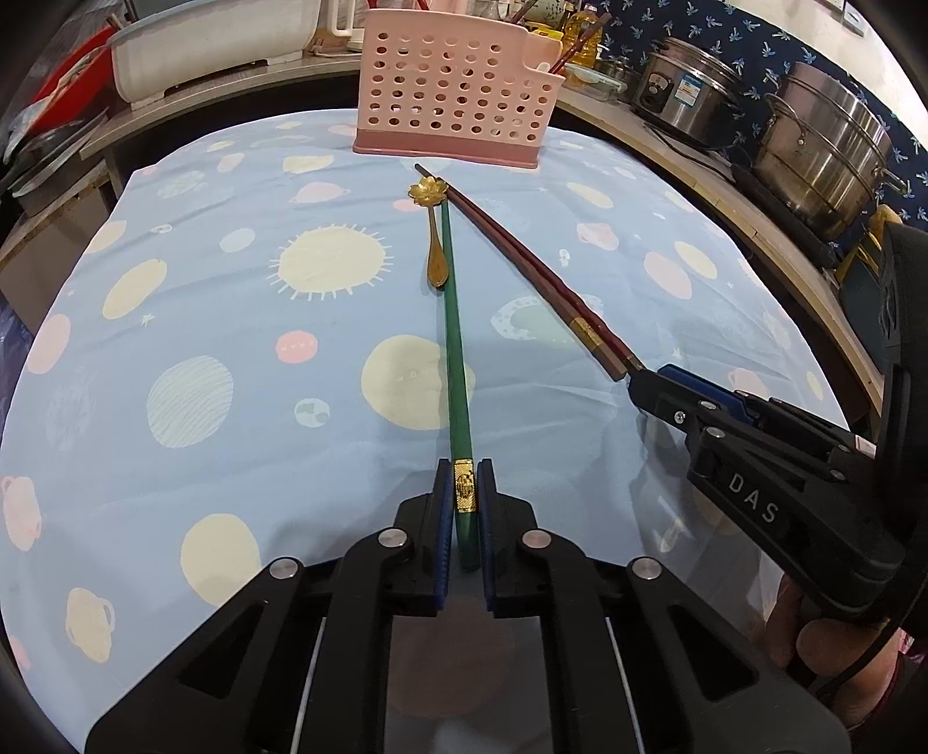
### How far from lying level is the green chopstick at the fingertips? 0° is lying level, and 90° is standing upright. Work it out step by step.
Ends: upper (443, 199); lower (472, 571)
Axis, lower to upper (right, down, forward): (-0.07, -0.82, 0.57)
Up: (0.18, -0.55, -0.82)
Result: 2°

